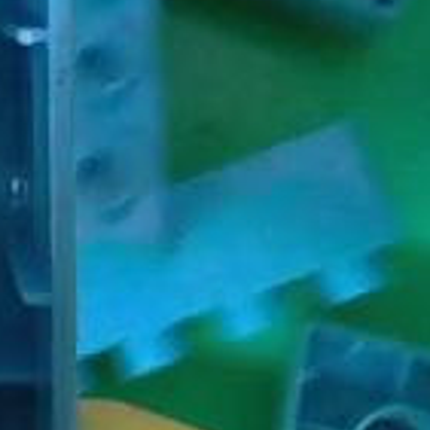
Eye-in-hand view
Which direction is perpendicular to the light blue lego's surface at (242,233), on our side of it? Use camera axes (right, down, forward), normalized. x=0.08, y=-0.08, z=-0.99
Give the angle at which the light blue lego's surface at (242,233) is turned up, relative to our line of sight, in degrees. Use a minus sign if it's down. 4
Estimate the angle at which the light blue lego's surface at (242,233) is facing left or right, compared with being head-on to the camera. Right by 6°.
